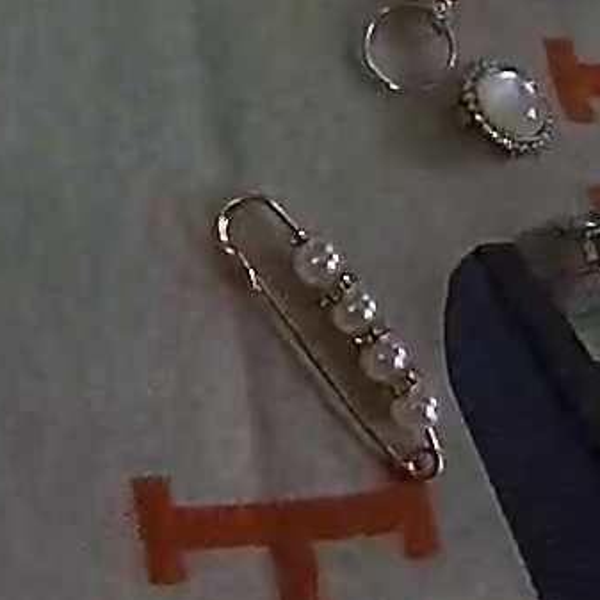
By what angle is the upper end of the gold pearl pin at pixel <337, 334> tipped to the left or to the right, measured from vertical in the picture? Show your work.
Ends: upper <234, 195>; lower <440, 472>
Result: 37 degrees left
